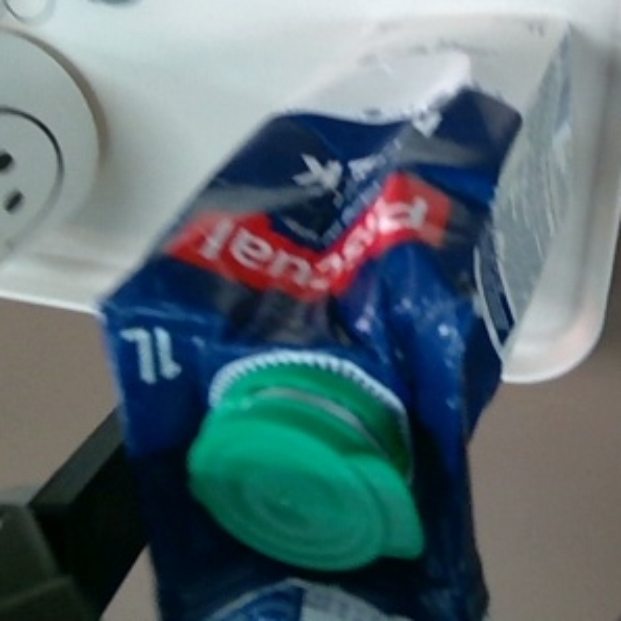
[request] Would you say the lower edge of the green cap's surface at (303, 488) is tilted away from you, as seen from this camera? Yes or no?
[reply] yes
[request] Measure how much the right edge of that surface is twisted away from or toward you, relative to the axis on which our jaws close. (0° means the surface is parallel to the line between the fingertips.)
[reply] 11 deg toward me
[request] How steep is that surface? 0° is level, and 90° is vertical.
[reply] 4 deg
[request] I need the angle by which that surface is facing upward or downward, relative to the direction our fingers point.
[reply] 16 deg downward
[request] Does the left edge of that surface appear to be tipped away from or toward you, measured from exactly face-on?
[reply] away from me
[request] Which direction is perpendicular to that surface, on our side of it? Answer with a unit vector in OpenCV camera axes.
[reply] (-0.34, 0.56, -0.75)
